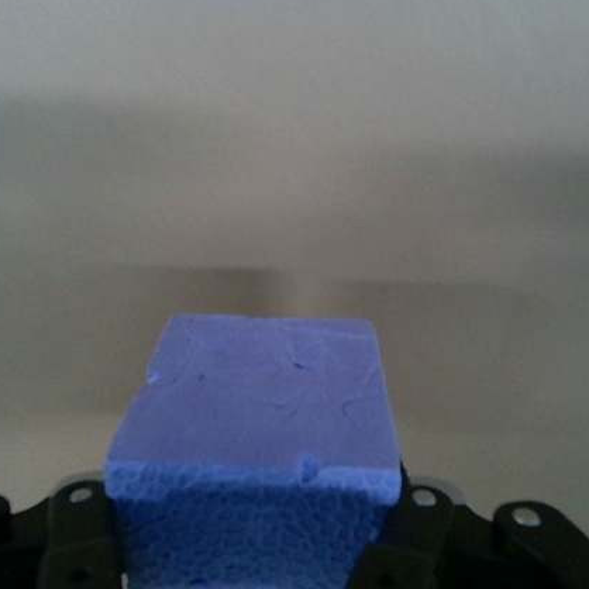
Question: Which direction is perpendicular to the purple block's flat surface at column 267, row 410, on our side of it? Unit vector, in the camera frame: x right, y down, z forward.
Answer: x=0.03, y=-0.88, z=-0.47

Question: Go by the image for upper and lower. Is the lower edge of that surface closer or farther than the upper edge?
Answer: closer

